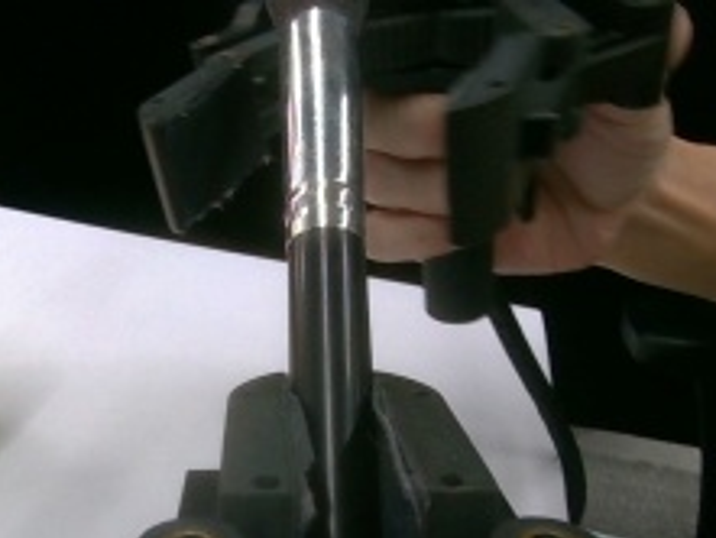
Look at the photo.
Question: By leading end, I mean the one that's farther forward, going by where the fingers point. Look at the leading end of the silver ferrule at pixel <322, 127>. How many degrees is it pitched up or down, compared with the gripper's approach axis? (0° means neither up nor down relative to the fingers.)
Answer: 55 deg up.

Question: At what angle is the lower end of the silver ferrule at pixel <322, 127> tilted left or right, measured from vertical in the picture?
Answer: 0 deg.

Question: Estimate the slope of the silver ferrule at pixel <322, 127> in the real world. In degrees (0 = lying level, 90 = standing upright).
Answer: 41 deg.

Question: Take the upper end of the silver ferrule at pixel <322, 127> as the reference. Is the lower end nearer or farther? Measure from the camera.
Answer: Nearer.

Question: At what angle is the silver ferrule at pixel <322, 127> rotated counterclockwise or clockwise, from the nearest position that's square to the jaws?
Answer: 2 deg clockwise.

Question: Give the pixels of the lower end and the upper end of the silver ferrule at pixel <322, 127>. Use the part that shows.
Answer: <322, 236> and <321, 7>

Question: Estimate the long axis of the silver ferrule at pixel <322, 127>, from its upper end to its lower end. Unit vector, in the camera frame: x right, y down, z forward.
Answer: (0.03, 0.89, -0.45)

